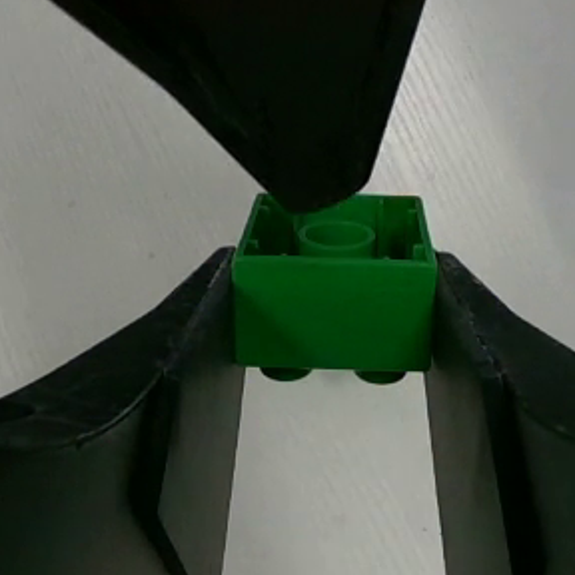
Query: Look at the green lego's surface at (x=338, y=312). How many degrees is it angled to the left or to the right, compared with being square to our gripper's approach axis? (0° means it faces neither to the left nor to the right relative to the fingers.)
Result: Left by 2 deg
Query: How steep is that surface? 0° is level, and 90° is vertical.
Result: 28 deg
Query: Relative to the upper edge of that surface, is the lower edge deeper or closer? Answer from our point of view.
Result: Deeper
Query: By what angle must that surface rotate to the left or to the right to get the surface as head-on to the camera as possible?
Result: Turn it right by 2 deg
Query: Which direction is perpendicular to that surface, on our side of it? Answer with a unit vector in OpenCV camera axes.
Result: [-0.09, 0.43, -0.90]
